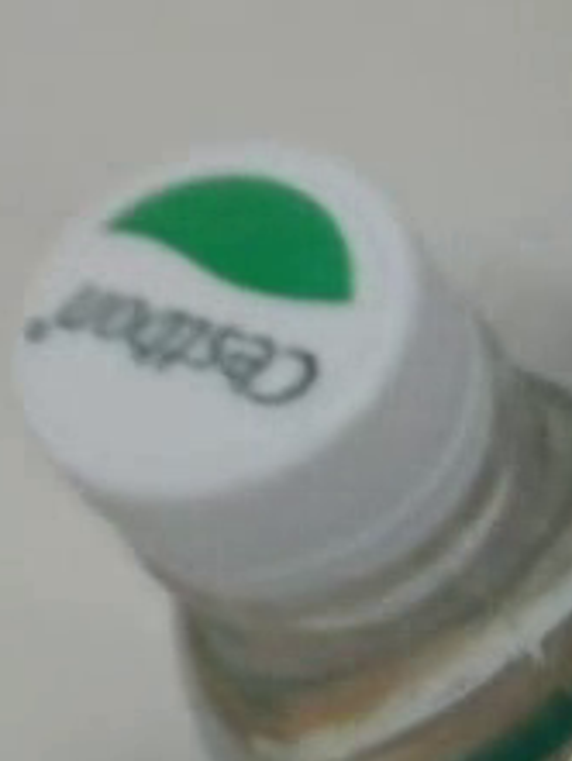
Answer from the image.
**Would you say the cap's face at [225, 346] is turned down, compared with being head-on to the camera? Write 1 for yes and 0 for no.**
0

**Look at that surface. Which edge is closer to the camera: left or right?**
right

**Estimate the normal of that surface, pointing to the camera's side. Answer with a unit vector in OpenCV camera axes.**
x=-0.34, y=-0.54, z=-0.77

